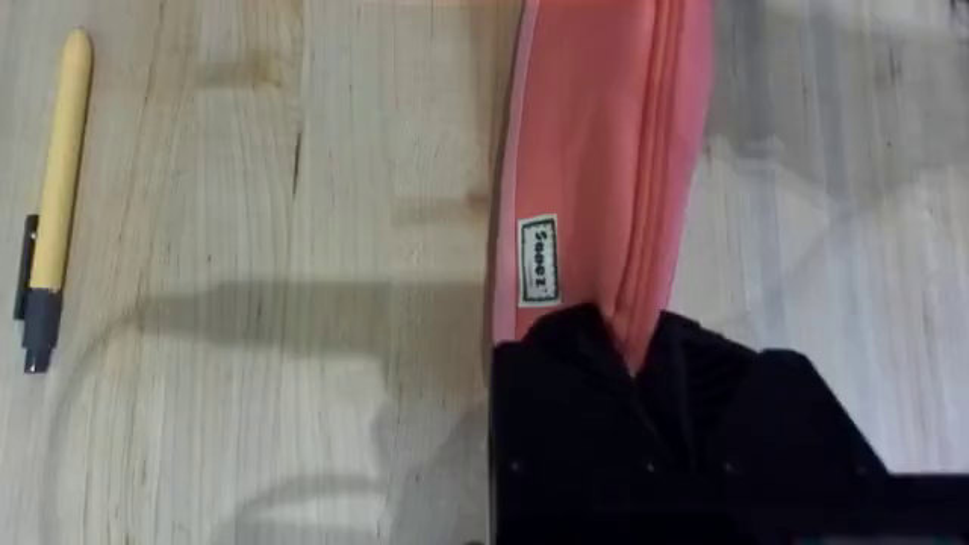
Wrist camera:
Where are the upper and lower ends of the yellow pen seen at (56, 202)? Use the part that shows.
(84, 31) and (27, 373)
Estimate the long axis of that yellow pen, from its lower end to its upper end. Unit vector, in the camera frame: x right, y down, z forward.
(0.03, -0.98, 0.17)
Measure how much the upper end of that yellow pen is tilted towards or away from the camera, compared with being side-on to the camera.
away by 13 degrees
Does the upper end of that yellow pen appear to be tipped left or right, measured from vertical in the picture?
right
